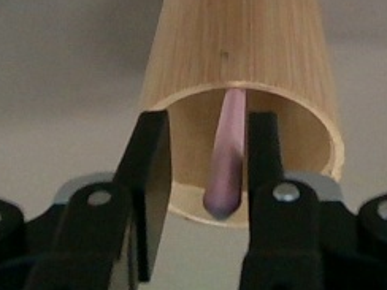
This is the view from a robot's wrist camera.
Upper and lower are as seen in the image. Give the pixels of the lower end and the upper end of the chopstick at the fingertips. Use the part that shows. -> (x=220, y=220) and (x=235, y=87)
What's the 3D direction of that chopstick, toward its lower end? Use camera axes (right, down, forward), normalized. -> [-0.13, 0.67, -0.73]
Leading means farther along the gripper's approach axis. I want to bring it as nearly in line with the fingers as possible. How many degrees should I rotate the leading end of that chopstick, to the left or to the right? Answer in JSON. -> {"turn": "left", "degrees": 4}
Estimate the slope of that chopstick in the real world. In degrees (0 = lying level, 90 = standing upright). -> 85°
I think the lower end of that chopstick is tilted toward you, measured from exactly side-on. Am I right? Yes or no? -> Yes
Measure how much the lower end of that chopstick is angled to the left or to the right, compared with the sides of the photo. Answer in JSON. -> {"direction": "left", "degrees": 7}
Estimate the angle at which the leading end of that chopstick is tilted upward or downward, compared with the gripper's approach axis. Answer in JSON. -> {"direction": "up", "degrees": 16}
